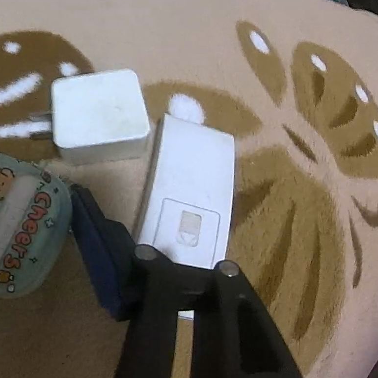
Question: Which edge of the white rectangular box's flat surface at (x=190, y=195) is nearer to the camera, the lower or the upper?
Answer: The lower edge.

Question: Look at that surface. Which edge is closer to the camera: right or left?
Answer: The left edge.

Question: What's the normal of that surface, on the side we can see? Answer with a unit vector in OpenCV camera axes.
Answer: (0.39, -0.38, -0.84)

